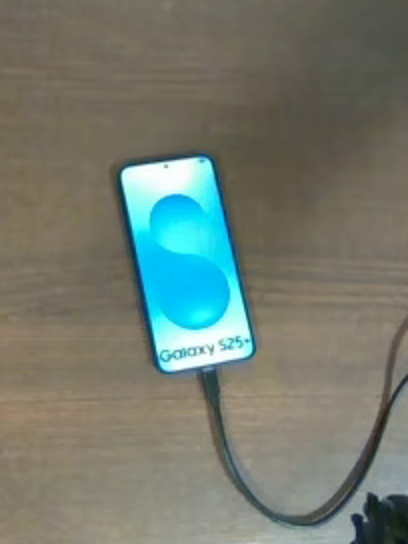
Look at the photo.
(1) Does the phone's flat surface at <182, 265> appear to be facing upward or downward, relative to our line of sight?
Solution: Up.
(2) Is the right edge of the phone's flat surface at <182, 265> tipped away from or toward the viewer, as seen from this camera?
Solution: Away.
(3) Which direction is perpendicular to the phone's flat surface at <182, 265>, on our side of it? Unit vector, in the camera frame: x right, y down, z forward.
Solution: [0.29, -0.19, -0.94]
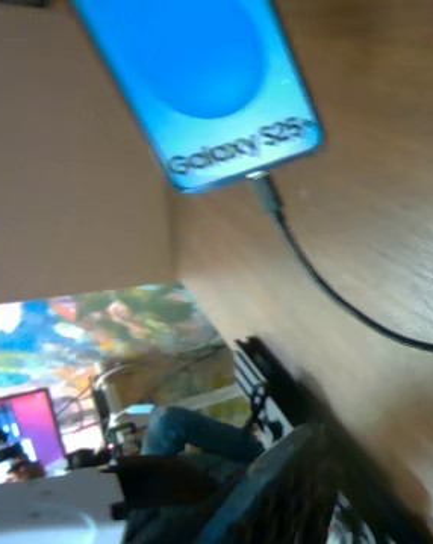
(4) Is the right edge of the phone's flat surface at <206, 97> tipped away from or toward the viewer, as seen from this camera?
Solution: Toward.
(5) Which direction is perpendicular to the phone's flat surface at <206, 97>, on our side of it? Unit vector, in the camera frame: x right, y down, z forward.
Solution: [-0.22, 0.36, -0.90]
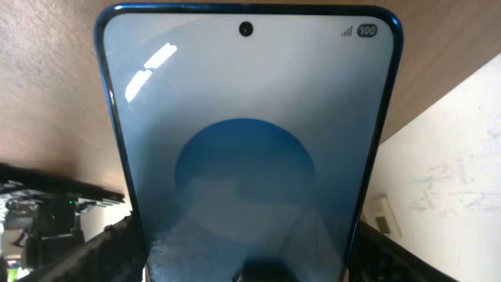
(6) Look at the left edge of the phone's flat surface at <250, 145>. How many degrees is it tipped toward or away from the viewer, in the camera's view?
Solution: 2° away.
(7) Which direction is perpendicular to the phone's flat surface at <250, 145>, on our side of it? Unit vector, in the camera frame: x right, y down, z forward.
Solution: [-0.03, 0.41, -0.91]
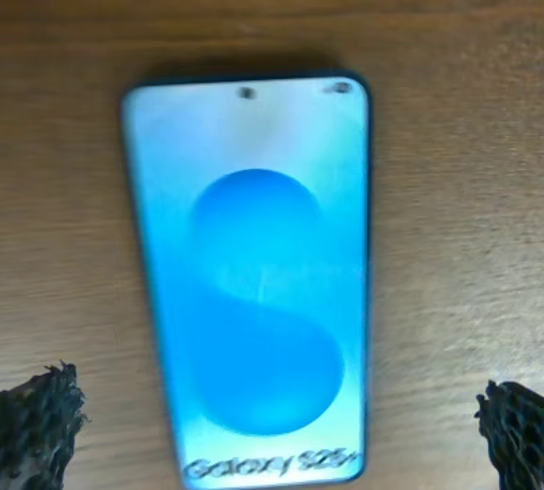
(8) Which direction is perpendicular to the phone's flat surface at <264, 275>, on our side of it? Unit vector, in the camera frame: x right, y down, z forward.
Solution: [0.04, 0.31, -0.95]
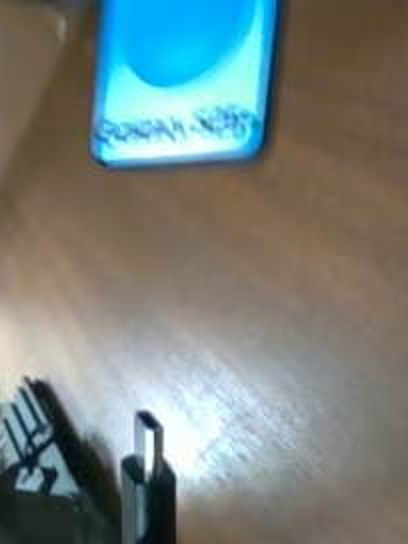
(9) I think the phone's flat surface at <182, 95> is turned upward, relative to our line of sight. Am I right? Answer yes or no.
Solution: Yes.
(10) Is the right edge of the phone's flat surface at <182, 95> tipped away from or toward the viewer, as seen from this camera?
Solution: Toward.
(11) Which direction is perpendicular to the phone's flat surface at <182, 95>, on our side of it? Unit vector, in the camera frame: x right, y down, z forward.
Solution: [-0.46, -0.08, -0.88]
